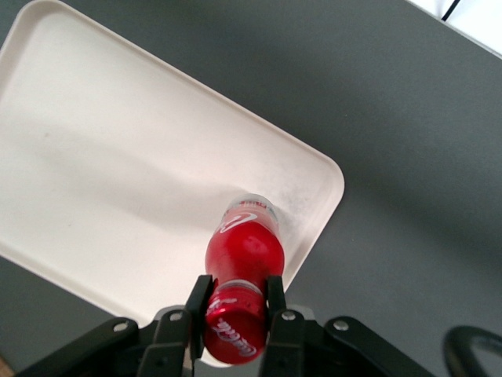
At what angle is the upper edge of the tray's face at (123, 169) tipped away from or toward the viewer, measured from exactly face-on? 2 deg toward
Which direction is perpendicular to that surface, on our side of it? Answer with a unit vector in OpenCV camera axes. [0.01, 0.10, -1.00]
